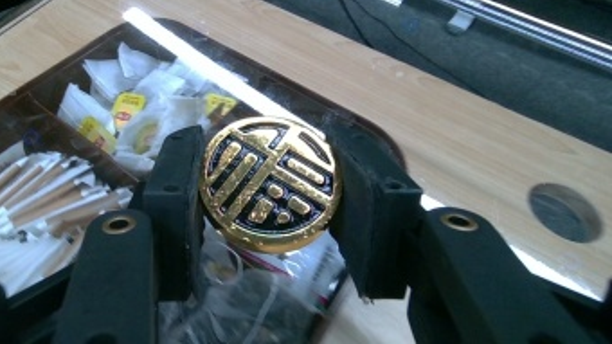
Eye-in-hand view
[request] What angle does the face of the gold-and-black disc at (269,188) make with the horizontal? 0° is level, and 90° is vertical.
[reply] 9°
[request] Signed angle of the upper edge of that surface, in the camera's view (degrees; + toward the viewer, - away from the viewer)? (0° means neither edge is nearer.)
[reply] -23
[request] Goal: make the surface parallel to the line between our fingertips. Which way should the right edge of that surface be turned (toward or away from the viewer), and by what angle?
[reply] Turn it away from the viewer by 4°
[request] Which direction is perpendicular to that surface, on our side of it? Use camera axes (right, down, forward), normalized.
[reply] (0.11, -0.42, -0.90)
